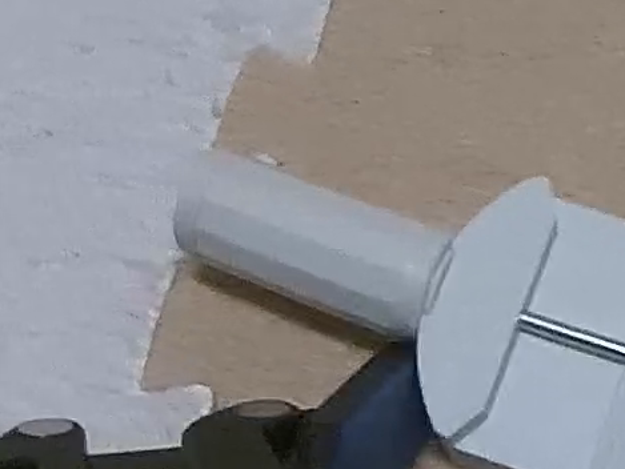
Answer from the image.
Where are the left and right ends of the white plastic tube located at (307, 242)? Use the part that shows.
(182, 187) and (433, 295)
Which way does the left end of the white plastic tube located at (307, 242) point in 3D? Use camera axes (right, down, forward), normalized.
[-0.80, -0.33, 0.50]
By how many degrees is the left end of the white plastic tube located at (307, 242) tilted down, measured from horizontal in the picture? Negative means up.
-23
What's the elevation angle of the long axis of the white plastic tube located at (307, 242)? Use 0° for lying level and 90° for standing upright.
11°
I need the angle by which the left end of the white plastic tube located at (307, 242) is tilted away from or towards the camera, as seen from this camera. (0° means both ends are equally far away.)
31° away
